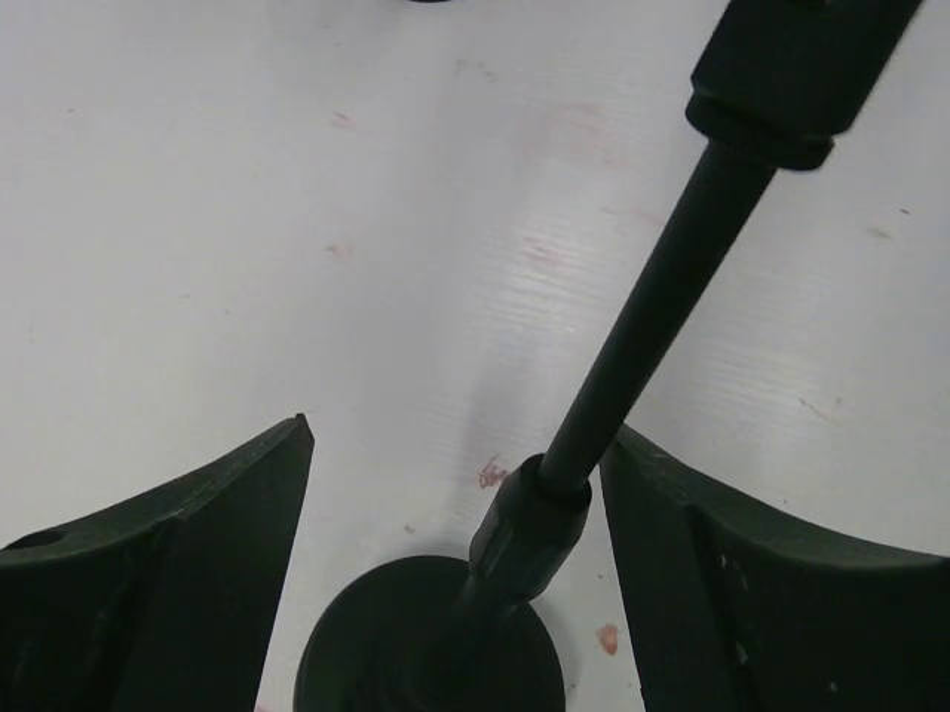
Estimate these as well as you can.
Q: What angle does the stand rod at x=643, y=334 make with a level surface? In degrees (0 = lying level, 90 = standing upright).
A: 49°
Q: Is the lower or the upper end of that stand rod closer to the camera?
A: the upper end
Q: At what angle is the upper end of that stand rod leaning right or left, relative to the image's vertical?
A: 30° right
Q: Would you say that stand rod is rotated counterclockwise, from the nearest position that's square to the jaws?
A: no
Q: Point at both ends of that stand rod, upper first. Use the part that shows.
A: x=746, y=155 and x=549, y=495
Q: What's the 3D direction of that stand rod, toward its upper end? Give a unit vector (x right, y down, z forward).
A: [0.24, -0.72, -0.65]
